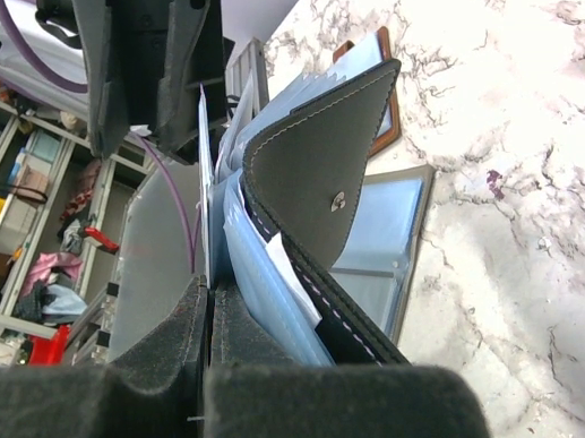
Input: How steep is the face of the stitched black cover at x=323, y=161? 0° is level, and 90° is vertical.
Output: 60 degrees.
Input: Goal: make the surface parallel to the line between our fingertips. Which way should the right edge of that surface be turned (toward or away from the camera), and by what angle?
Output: Turn it 45 degrees toward the camera.
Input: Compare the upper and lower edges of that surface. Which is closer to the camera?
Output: The upper edge.
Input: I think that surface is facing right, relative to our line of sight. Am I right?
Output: Yes.
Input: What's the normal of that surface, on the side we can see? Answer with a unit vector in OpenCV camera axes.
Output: x=0.77, y=0.44, z=-0.46
